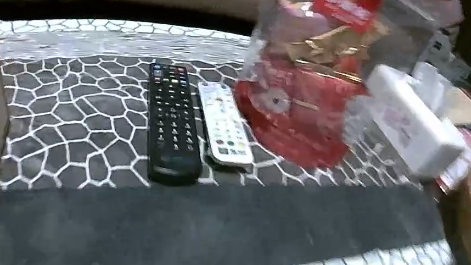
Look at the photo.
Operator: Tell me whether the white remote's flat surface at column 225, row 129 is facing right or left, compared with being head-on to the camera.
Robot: right
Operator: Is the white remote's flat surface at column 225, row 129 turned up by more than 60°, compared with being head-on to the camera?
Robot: no
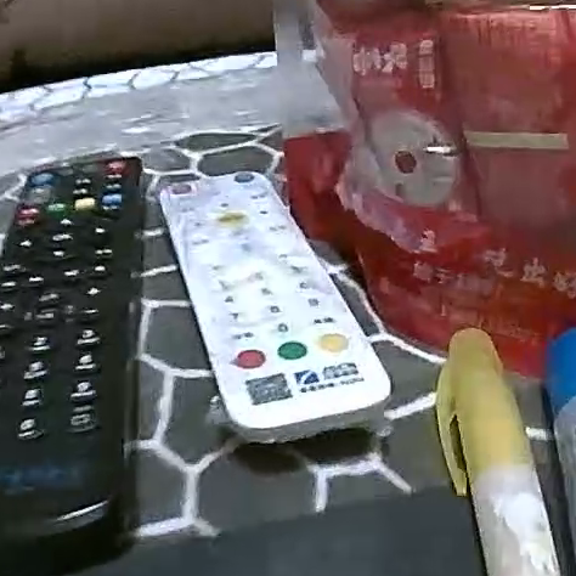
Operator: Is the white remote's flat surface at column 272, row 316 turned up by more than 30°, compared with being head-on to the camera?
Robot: yes
